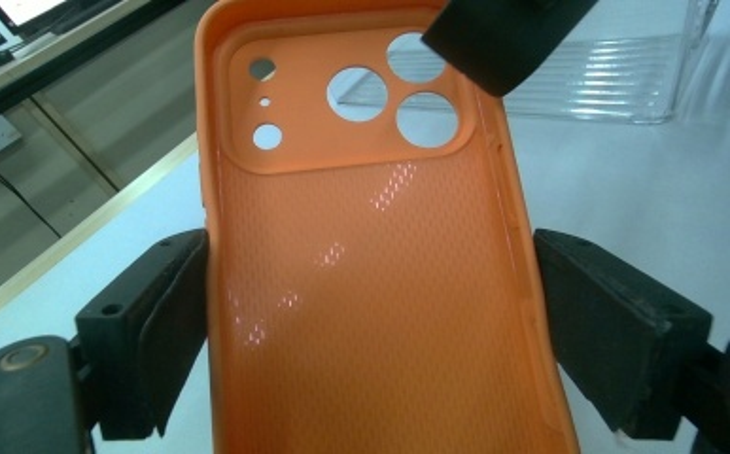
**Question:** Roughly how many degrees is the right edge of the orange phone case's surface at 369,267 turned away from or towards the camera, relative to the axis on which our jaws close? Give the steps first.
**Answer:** Normal (right, down, forward): x=0.08, y=-0.21, z=-0.97
Line between the fingertips: x=1.00, y=0.00, z=0.08
Result: 0 degrees

